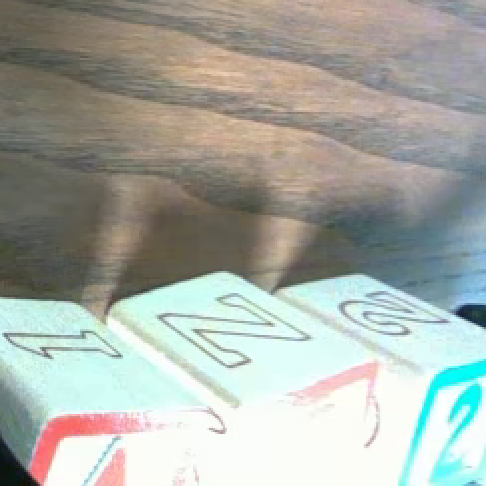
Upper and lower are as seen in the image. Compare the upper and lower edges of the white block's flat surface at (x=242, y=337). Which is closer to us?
lower
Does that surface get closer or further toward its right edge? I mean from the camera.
further
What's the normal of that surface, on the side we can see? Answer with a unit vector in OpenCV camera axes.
(0.23, -0.90, -0.36)
